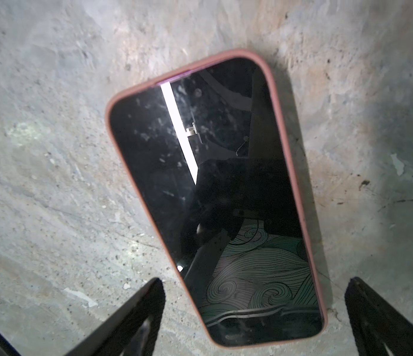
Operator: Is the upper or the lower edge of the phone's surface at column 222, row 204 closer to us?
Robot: the upper edge
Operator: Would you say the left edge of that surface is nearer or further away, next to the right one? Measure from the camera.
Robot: further away
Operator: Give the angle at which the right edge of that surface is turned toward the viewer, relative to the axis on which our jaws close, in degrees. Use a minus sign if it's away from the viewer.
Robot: 4
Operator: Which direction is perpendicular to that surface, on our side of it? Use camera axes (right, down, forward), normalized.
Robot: (-0.28, 0.36, -0.89)
